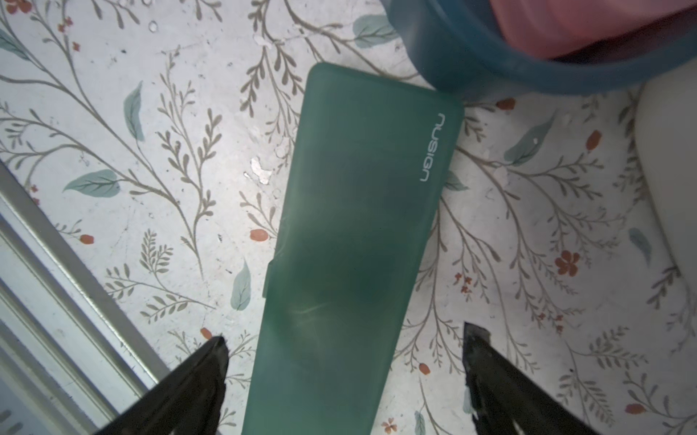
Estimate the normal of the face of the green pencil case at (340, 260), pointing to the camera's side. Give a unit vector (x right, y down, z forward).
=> (-0.02, 0.20, -0.98)
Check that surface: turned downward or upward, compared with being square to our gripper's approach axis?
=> up
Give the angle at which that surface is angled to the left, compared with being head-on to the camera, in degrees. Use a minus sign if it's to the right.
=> 3
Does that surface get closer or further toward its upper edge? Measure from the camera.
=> closer
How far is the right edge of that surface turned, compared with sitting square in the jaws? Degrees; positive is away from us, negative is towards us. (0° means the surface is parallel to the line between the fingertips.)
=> -1
